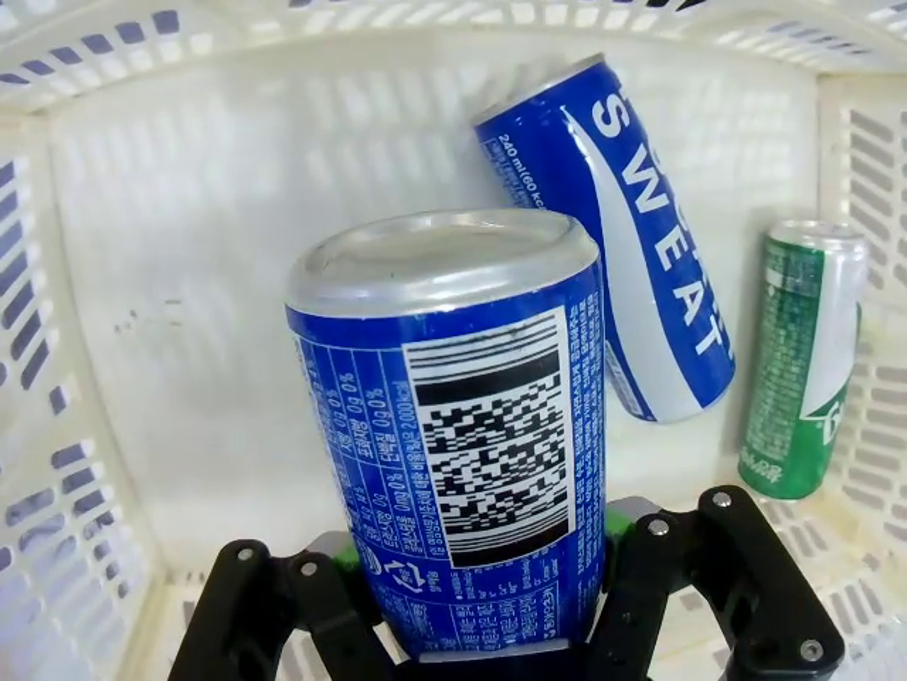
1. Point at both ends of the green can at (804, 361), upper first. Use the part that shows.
(814, 221) and (778, 498)
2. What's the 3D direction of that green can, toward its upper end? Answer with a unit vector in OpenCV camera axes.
[-0.10, -0.95, -0.30]
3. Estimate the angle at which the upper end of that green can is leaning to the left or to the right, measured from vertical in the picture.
right by 7°
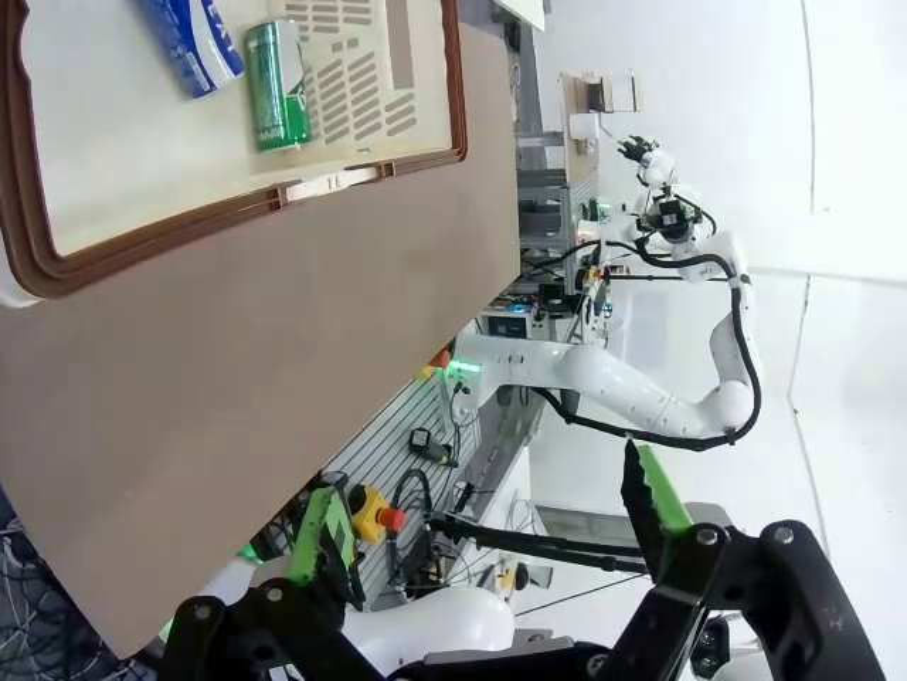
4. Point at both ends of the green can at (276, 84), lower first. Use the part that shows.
(284, 148) and (269, 22)
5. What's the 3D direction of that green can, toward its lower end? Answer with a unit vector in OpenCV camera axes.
[0.09, 0.91, 0.41]
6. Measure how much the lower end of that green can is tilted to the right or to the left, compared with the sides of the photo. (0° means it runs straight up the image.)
right by 7°
